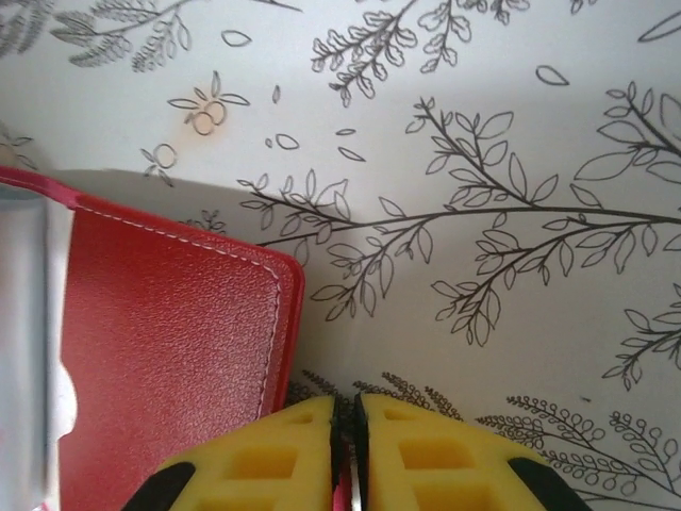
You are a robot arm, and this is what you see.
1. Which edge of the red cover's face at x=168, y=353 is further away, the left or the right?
left
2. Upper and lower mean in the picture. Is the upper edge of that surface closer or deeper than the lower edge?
closer
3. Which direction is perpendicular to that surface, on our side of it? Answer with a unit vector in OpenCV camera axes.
[-0.33, 0.17, -0.93]
